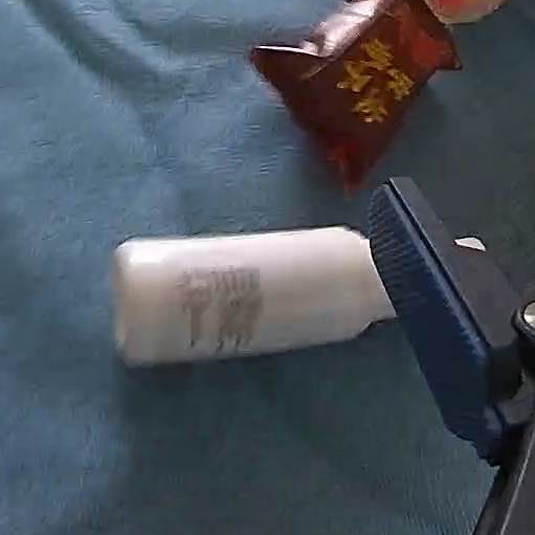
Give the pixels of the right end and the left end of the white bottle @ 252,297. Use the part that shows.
391,279 and 112,306
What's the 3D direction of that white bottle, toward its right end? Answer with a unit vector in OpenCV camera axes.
(0.95, -0.08, 0.31)
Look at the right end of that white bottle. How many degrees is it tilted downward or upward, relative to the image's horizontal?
6° up
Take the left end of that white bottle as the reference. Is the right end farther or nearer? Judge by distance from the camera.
Farther
